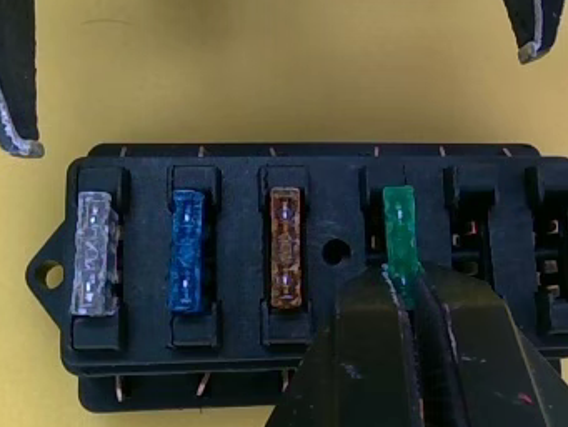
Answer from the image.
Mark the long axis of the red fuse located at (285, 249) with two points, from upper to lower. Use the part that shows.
(285, 189) and (284, 309)
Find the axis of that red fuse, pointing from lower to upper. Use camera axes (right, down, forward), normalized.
[0.01, -0.97, 0.25]
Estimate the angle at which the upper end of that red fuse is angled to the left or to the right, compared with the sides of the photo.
0°
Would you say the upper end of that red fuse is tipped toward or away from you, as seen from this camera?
Away
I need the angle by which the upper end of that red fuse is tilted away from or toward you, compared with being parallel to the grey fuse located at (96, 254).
Away by 2°
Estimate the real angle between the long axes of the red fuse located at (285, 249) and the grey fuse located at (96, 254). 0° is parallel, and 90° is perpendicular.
3°
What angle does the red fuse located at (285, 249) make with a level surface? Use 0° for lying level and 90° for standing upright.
3°
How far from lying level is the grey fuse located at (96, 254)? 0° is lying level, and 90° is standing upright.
1°
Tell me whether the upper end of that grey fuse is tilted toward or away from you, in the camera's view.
Away
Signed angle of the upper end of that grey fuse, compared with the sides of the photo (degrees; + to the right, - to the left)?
1
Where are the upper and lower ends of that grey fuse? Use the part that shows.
(97, 192) and (95, 316)
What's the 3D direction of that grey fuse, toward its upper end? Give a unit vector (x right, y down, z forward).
[-0.04, -0.97, 0.22]
